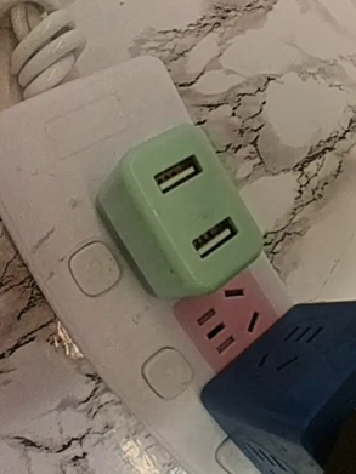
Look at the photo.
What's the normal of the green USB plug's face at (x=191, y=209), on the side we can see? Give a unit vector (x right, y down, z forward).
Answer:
(0.31, -0.12, -0.94)
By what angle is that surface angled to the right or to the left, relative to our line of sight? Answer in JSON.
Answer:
{"direction": "right", "degrees": 20}
